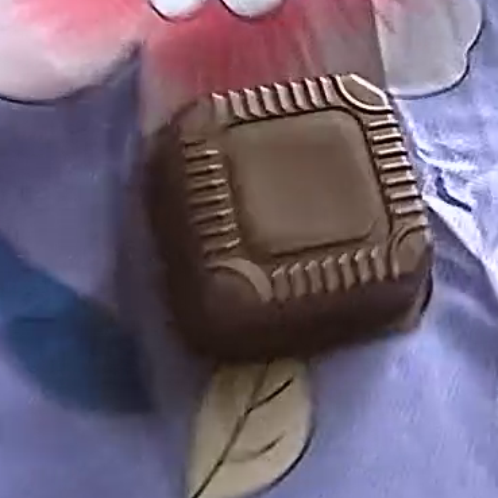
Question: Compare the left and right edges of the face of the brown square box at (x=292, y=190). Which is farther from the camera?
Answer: The right edge.

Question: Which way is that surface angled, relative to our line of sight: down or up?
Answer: Up.

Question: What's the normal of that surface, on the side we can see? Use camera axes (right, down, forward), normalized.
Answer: [0.09, -0.32, -0.94]

